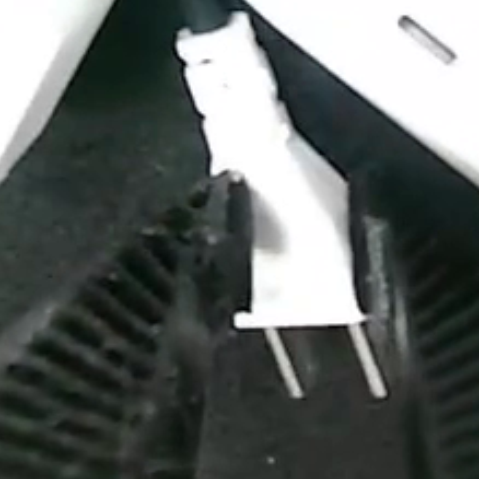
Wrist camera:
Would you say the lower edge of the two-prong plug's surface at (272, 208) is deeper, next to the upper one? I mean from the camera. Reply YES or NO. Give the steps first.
Normal (right, down, forward): (-0.31, 0.51, -0.80)
Result: YES
